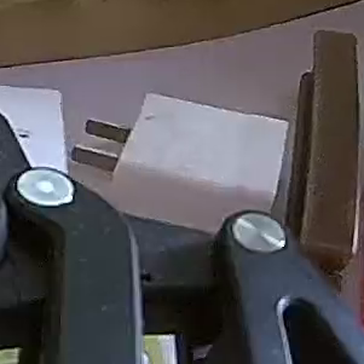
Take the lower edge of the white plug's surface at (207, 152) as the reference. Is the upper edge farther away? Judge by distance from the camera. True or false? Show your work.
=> Normal (right, down, forward): [0.17, -0.67, -0.73]
Result: True.
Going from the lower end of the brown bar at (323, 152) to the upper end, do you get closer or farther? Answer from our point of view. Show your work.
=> Ends: upper (332, 28); lower (304, 274)
Axis, lower to upper (right, down, forward): [0.20, -0.70, 0.68]
Result: Farther.
